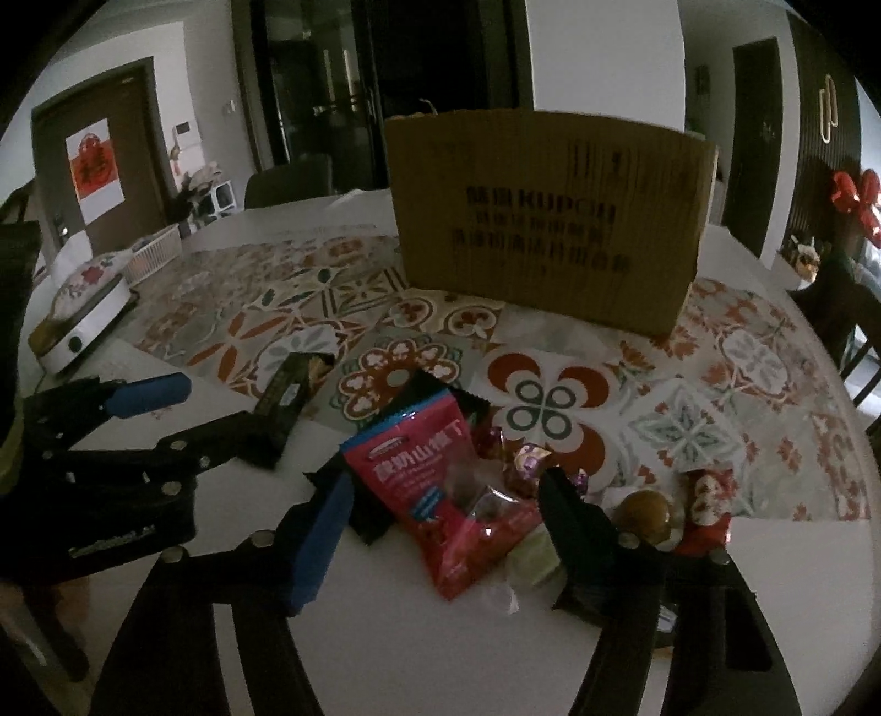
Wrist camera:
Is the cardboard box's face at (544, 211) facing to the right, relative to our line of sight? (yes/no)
No
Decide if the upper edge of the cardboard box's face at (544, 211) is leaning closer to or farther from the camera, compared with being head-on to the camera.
Closer
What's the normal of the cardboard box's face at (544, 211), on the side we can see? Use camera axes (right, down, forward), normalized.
[-0.46, 0.63, -0.62]
